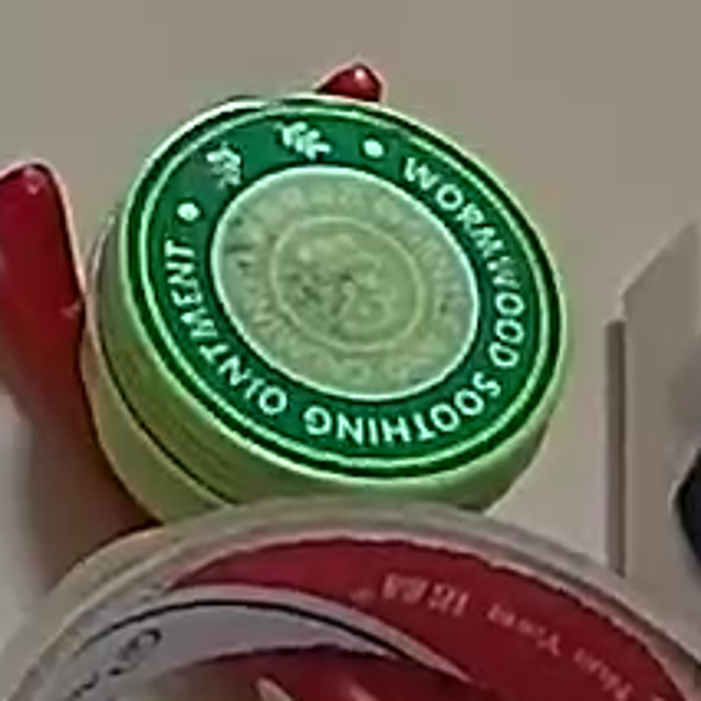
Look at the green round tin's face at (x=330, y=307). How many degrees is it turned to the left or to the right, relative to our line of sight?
To the right by 21 deg
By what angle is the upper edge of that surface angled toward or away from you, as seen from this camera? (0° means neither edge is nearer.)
Away from me by 34 deg
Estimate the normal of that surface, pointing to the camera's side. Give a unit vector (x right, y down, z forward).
x=0.31, y=-0.52, z=-0.80
